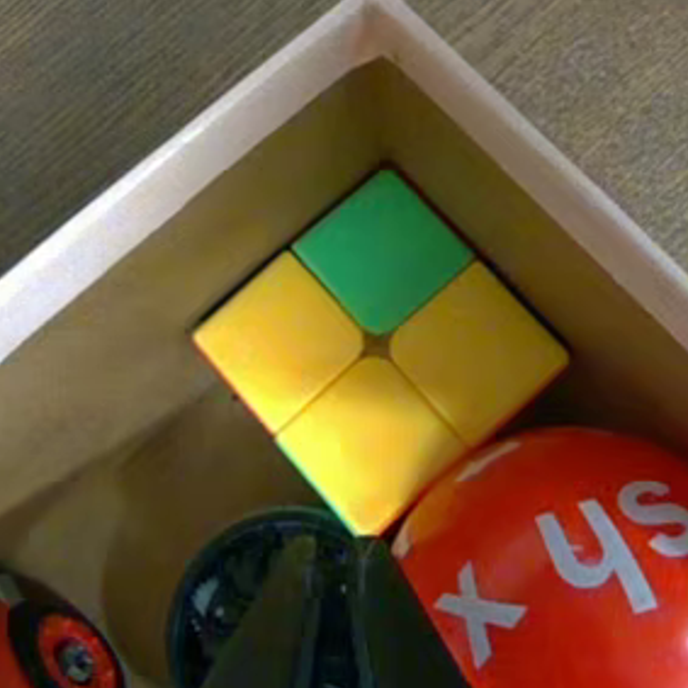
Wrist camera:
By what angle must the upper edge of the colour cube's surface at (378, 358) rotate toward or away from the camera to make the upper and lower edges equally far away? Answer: Turn it 7 degrees toward the camera.
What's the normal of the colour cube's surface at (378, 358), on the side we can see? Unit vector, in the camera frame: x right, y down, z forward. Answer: x=-0.11, y=-0.14, z=-0.98
